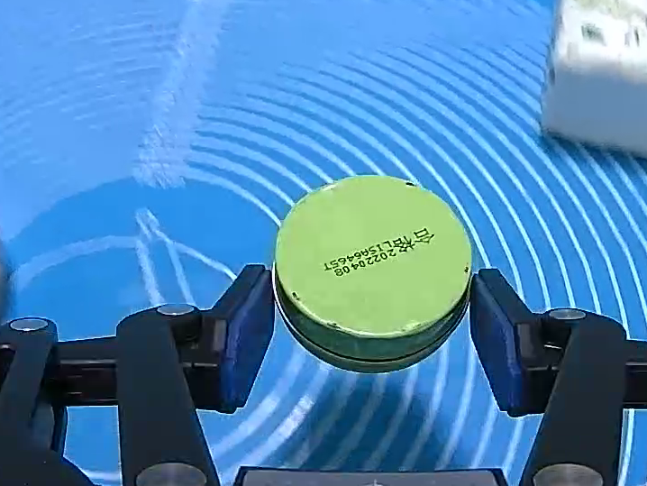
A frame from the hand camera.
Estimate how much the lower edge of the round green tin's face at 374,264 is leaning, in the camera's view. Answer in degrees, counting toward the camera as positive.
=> 35
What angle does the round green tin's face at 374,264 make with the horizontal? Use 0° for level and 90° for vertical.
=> 1 degree
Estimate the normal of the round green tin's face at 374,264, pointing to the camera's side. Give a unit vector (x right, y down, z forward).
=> [-0.04, -0.60, -0.80]
